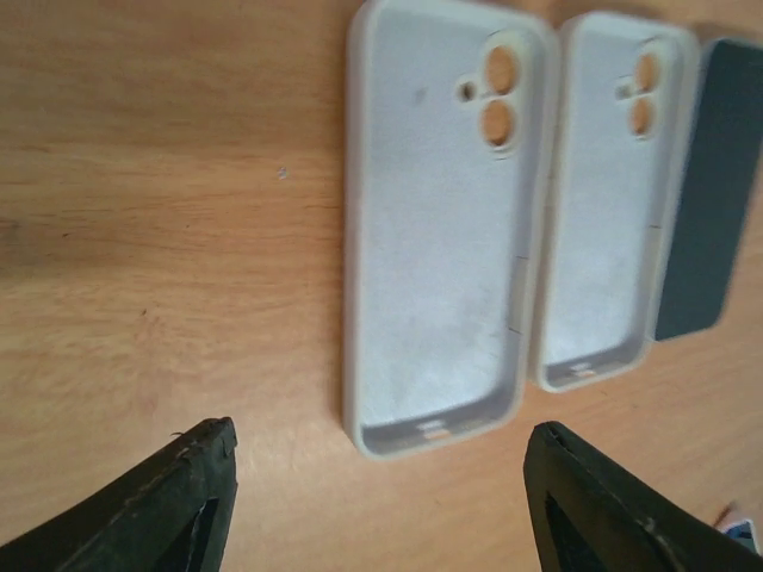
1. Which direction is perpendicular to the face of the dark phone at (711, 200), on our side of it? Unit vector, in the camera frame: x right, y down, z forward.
x=0.46, y=0.26, z=-0.85
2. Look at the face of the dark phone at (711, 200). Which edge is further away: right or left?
Right
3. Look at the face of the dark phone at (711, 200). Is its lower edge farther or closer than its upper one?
Farther
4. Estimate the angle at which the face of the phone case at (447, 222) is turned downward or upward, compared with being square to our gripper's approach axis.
11 deg up
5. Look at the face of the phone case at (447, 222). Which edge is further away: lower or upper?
Lower
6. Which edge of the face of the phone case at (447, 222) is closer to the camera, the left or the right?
Left
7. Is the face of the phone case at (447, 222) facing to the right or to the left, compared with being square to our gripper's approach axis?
Right
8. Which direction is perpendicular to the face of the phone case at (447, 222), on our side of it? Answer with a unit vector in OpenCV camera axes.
x=0.48, y=0.23, z=-0.84
